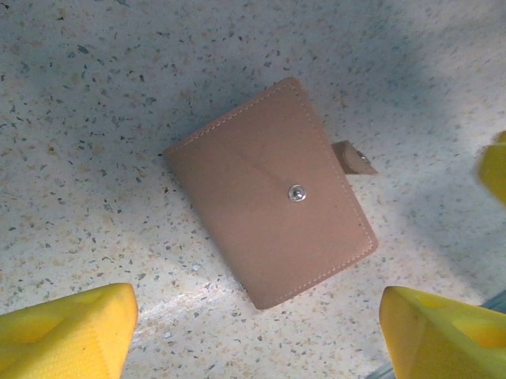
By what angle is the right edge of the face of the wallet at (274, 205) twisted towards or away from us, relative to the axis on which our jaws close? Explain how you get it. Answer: Normal (right, down, forward): [-0.05, 0.23, -0.97]
Line between the fingertips: [1.00, 0.00, -0.02]
Result: 2° towards us
